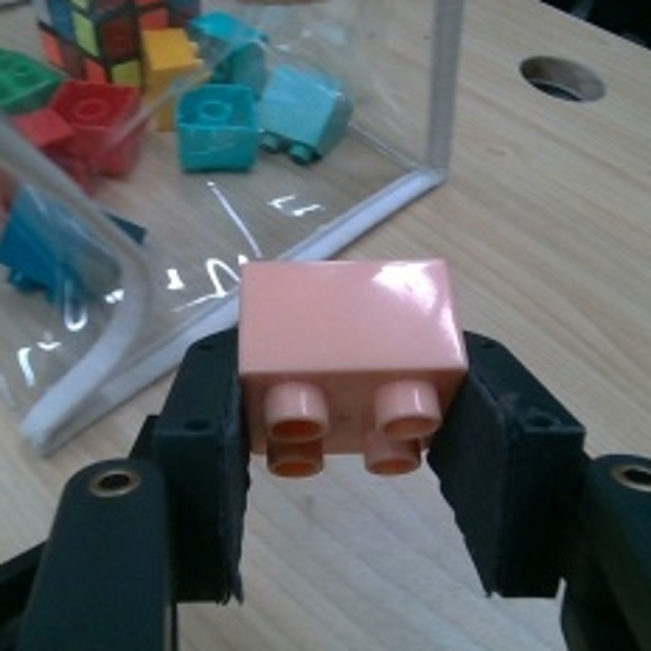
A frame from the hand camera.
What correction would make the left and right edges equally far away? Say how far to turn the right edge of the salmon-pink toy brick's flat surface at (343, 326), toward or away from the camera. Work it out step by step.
Normal (right, down, forward): x=0.05, y=-0.54, z=-0.84
Result: Turn it 5° toward the camera.
